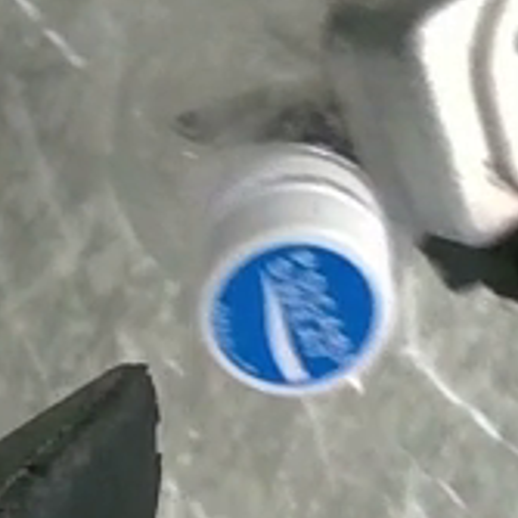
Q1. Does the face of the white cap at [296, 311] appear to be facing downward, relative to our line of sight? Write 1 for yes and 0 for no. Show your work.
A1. Normal (right, down, forward): (0.00, 0.24, -0.97)
Result: 1

